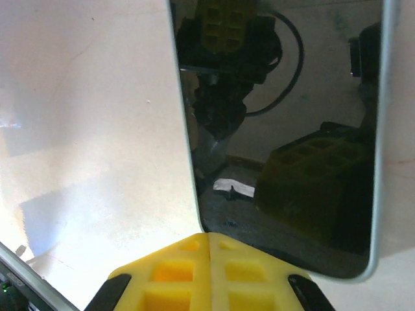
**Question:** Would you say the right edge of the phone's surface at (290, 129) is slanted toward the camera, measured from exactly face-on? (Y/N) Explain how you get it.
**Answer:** Normal (right, down, forward): (-0.54, 0.27, -0.80)
Result: Y

